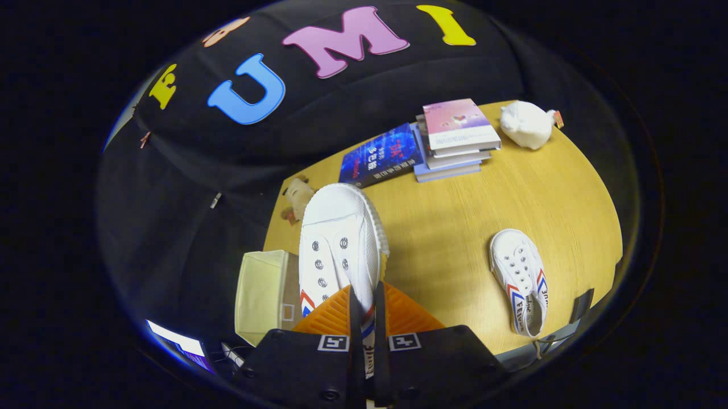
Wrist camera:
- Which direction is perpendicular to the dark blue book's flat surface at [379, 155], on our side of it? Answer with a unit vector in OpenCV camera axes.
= [-0.61, -0.45, -0.65]
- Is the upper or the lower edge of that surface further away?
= Upper
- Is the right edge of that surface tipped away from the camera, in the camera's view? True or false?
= False
